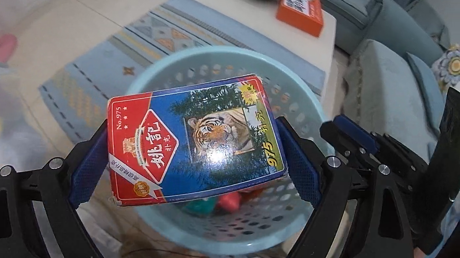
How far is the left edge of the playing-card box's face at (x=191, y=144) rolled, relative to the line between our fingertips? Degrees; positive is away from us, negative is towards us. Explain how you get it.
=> Normal (right, down, forward): (0.14, -0.27, -0.95)
Line between the fingertips: (0.98, -0.02, 0.18)
Result: 1
